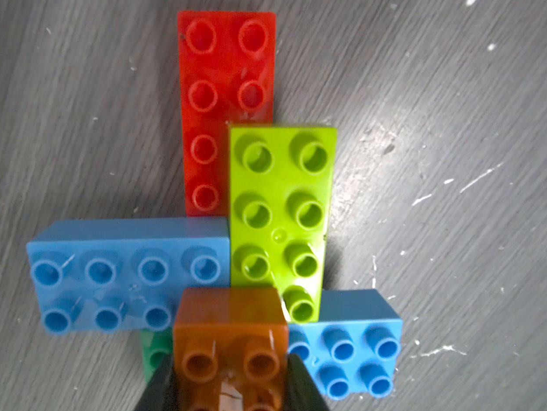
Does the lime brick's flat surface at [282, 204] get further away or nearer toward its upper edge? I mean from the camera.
nearer
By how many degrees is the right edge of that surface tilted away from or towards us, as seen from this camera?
11 degrees away from us
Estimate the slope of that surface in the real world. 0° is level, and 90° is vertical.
4 degrees
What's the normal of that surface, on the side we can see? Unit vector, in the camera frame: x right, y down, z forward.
[0.16, 0.26, -0.95]
